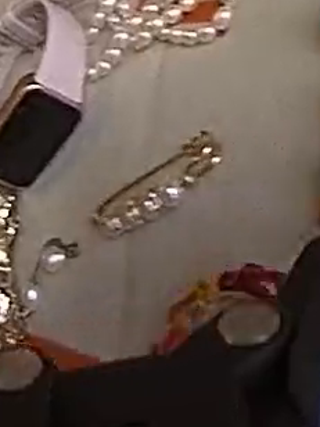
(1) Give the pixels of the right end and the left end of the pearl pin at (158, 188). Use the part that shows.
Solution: (220, 146) and (96, 231)
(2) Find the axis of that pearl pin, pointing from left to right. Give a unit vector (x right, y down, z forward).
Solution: (0.70, -0.46, -0.55)
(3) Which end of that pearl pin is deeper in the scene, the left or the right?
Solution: Left.
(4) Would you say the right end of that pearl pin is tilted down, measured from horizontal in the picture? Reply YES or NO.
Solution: NO
